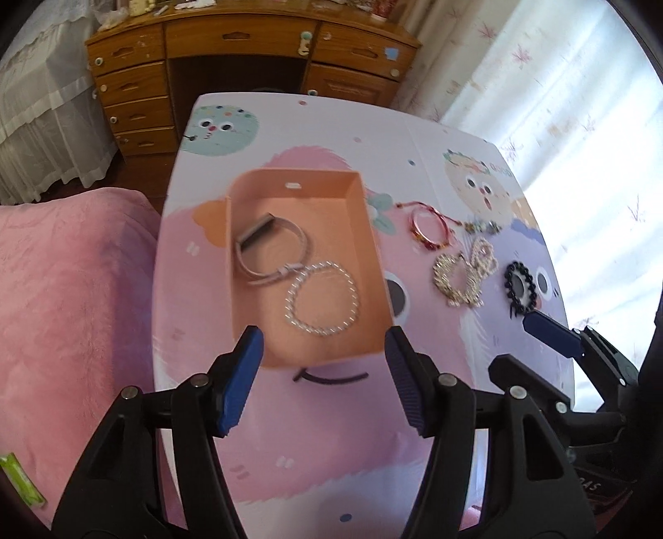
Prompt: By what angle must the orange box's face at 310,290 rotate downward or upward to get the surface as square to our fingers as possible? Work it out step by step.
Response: Normal (right, down, forward): (0.25, -0.35, -0.90)
Fingers: (-0.03, -0.30, 0.95)
Result: Turn it down by 39°

